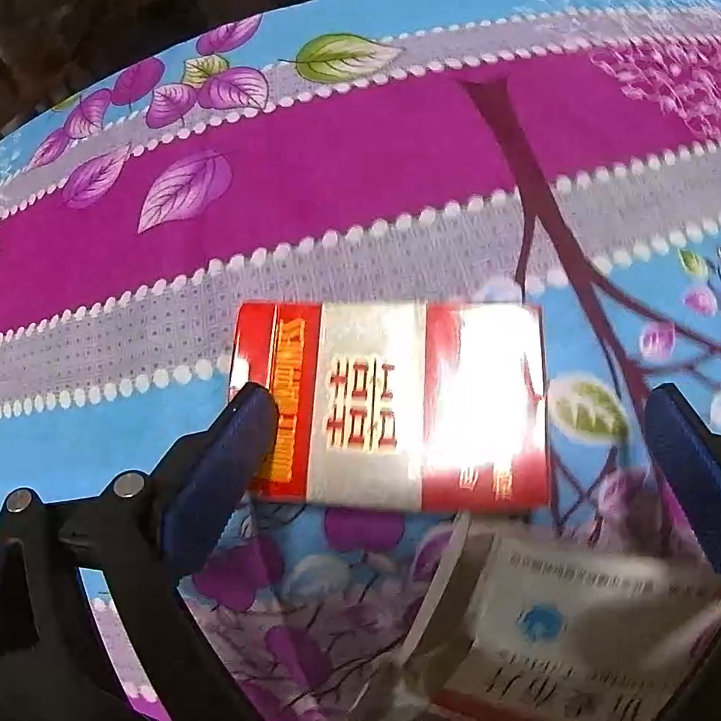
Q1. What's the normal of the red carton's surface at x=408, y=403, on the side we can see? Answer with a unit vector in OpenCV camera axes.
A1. [-0.19, -0.30, -0.94]

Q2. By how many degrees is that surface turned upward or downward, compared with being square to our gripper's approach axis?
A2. 45 degrees upward

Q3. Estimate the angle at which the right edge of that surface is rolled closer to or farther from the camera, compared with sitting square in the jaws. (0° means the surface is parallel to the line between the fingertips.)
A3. 0 degrees

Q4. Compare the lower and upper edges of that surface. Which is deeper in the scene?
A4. The upper edge

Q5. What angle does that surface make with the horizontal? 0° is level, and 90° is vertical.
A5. 2 degrees

